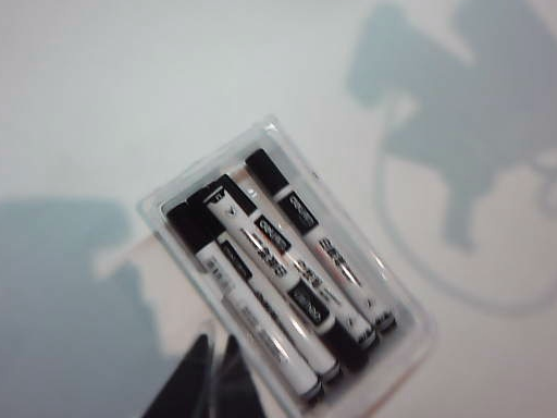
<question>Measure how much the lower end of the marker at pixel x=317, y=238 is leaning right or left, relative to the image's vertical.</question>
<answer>37° right</answer>
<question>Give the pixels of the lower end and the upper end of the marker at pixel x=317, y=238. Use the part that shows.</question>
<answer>x=388, y=332 and x=253, y=153</answer>
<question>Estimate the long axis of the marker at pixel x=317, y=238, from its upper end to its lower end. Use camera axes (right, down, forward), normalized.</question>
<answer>x=0.60, y=0.80, z=-0.01</answer>
